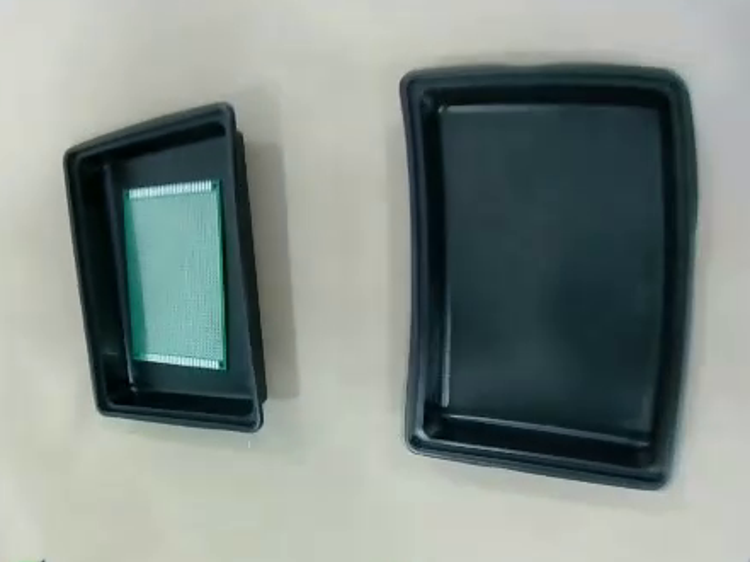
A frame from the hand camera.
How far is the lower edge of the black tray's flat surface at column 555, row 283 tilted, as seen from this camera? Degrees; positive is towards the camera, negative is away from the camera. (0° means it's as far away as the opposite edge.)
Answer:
-4
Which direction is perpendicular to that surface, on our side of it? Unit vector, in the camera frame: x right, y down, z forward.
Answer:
[-0.33, 0.08, -0.94]
